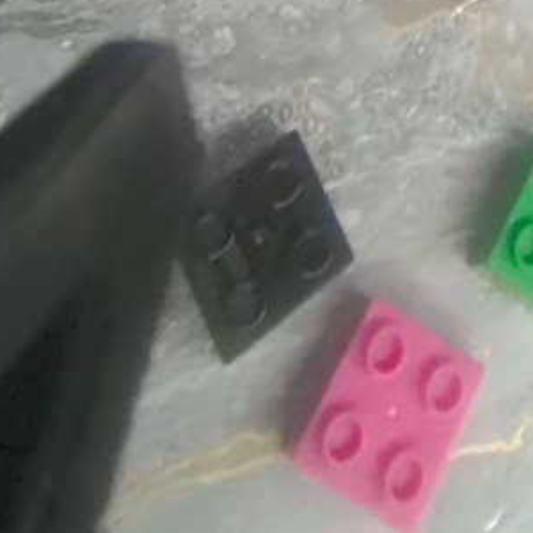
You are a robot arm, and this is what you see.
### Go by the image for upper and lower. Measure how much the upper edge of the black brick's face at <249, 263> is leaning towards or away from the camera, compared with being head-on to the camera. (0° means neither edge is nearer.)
0°

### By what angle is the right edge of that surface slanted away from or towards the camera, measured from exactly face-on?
2° away from the camera

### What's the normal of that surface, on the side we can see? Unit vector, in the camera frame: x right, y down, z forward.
[0.05, 0.00, -1.00]

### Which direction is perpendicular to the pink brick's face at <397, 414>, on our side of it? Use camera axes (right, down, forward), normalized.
[0.04, 0.09, -0.99]

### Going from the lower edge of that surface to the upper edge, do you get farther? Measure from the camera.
no

